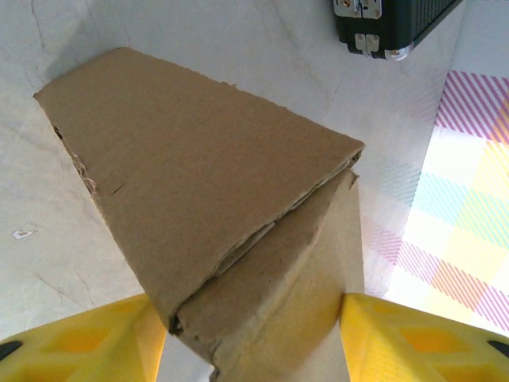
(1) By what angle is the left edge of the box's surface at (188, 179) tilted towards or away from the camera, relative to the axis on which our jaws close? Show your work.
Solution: Normal (right, down, forward): (-0.20, -0.64, -0.74)
Line between the fingertips: (1.00, -0.01, 0.01)
Result: 12 degrees away from the camera.
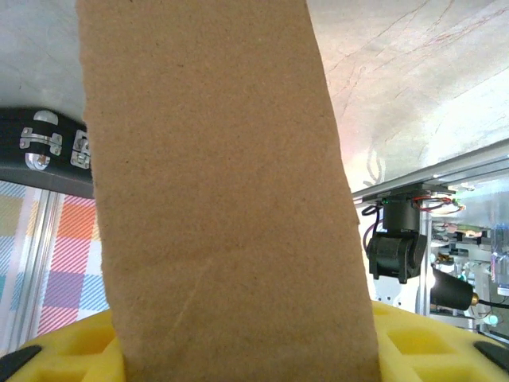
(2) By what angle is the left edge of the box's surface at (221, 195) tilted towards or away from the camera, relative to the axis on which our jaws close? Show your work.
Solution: Normal (right, down, forward): (0.07, -0.12, -0.99)
Line between the fingertips: (1.00, -0.01, 0.00)
Result: 4 degrees towards the camera.
